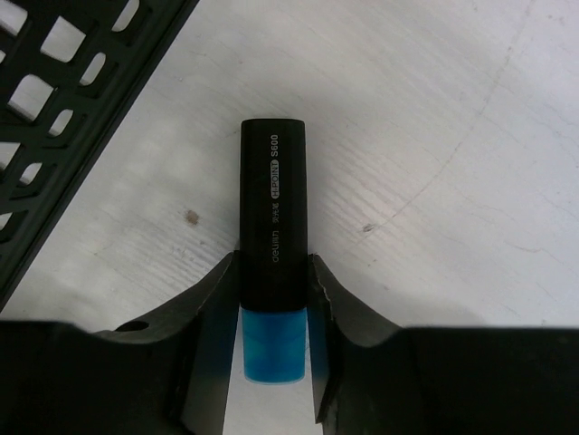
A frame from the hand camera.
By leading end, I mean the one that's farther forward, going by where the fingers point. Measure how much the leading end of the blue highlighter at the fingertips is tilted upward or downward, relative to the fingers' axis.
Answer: 45° upward
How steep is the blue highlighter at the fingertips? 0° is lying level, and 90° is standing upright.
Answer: 5°
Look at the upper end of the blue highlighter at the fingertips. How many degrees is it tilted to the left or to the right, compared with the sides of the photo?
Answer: 1° to the right
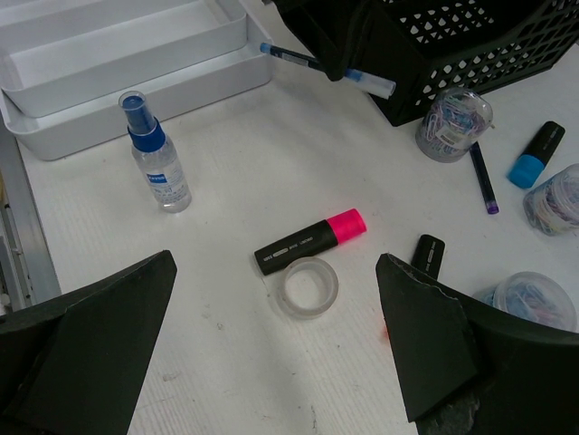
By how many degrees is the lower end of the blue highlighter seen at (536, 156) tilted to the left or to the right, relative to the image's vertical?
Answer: 34° to the left
